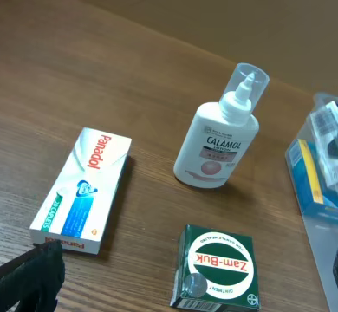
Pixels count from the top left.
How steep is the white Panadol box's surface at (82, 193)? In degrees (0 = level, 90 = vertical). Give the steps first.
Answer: Normal (right, down, forward): (0.22, -0.67, -0.71)
Up: (0.24, -0.69, -0.69)
Result: 2°
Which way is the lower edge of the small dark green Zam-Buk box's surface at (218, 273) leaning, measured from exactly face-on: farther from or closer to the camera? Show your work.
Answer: Normal (right, down, forward): (0.19, -0.67, -0.71)
Result: Closer to the camera
